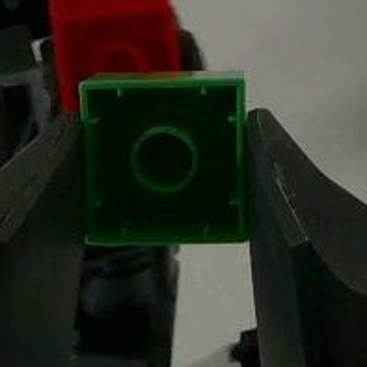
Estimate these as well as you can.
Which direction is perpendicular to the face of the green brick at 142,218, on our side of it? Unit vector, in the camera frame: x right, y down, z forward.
[-0.05, 0.24, -0.97]
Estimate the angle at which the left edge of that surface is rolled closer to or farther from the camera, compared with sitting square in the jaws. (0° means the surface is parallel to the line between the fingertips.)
1° farther
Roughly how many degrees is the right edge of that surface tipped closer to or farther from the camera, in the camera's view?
6° closer
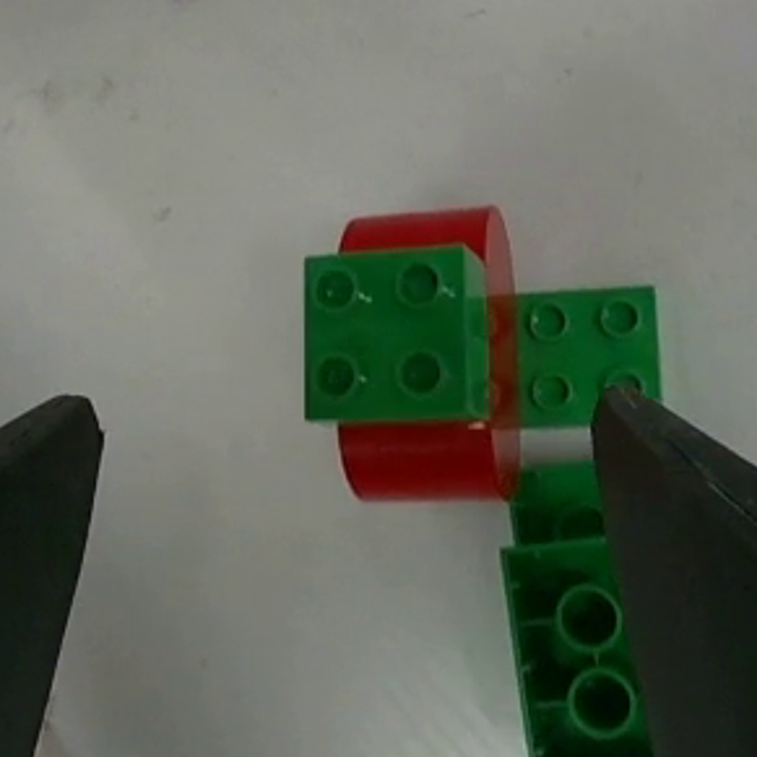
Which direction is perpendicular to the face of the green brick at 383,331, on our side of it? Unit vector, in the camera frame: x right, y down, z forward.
[-0.29, -0.05, -0.96]
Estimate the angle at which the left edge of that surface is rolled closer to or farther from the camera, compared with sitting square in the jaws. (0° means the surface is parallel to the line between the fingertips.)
16° farther
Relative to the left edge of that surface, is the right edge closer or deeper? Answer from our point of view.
closer
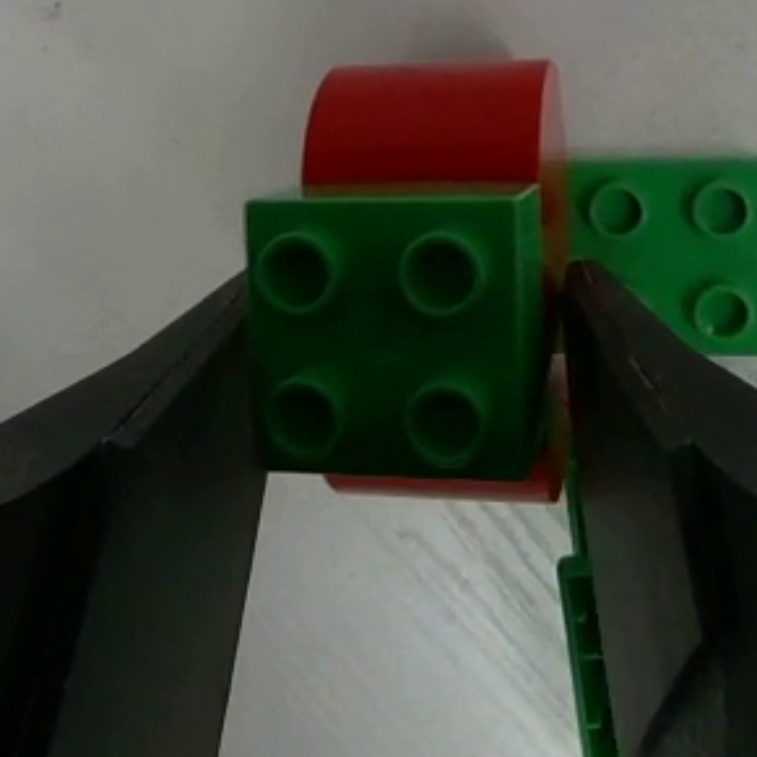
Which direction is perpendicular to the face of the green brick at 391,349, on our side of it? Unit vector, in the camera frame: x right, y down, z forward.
[-0.25, 0.25, -0.94]
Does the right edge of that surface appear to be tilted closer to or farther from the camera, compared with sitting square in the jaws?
closer
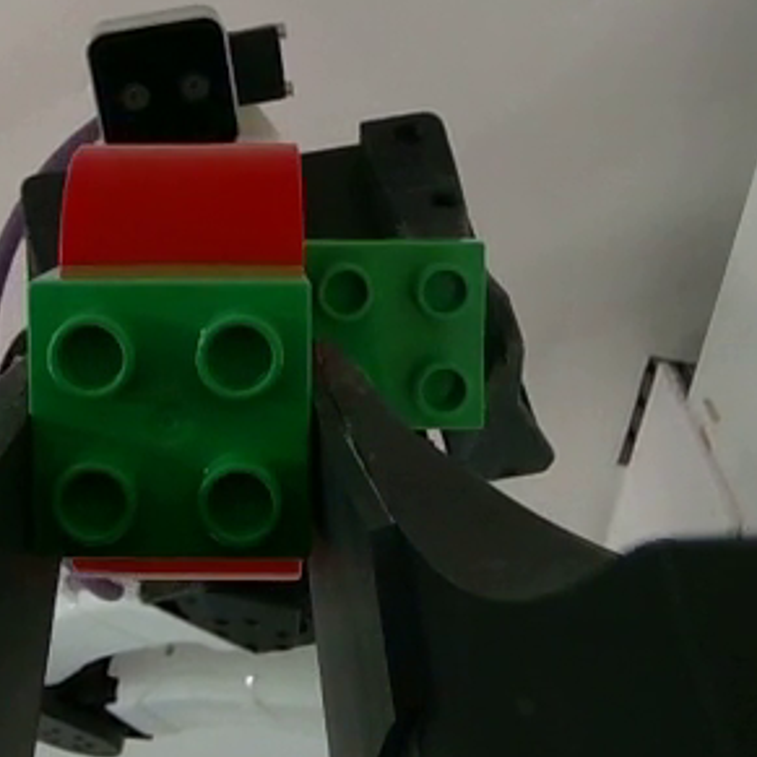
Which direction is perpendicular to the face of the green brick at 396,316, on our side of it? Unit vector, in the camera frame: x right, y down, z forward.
[0.22, 0.13, -0.97]
